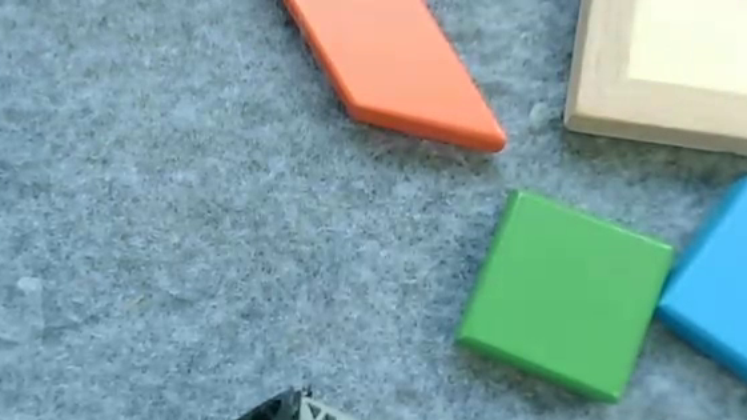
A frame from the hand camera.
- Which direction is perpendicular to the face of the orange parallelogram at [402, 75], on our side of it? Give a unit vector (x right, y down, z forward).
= x=0.01, y=-0.26, z=-0.97
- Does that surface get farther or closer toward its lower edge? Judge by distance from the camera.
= Closer.
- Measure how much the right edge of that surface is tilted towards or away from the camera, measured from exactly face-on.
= Away by 3°.
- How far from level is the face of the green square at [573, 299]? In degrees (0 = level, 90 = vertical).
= 2°.
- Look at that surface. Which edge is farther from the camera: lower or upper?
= Upper.
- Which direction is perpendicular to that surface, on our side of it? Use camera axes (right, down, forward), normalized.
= x=0.01, y=-0.28, z=-0.96
